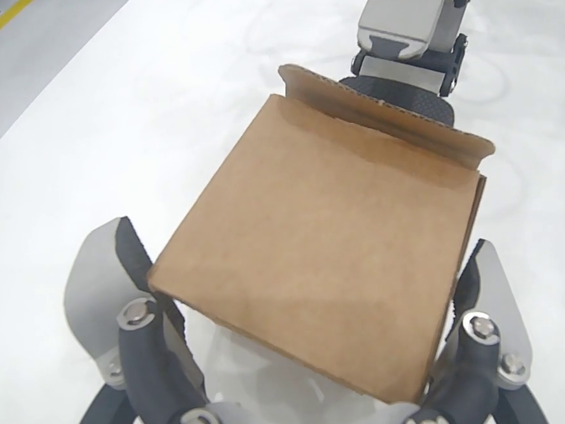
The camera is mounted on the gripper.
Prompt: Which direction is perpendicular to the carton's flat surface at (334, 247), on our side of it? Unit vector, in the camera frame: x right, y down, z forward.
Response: (-0.01, -0.48, -0.88)

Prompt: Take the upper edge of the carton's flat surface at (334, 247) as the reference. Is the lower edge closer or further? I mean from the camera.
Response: Closer.

